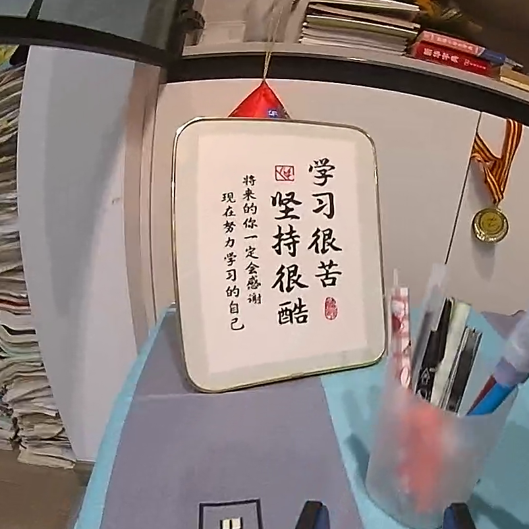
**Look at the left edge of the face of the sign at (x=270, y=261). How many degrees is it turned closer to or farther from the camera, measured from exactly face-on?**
Closer by 16 degrees.

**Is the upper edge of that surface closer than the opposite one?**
No.

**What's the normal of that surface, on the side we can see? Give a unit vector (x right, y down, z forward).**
(0.25, -0.13, -0.96)

